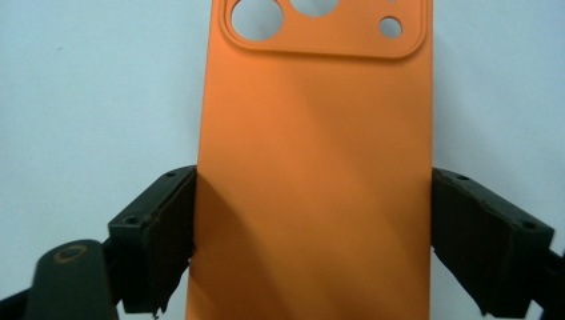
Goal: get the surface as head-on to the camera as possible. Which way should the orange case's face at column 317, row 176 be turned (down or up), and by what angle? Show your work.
Normal (right, down, forward): [0.00, -0.09, -1.00]
Result: Turn it 2 degrees down.
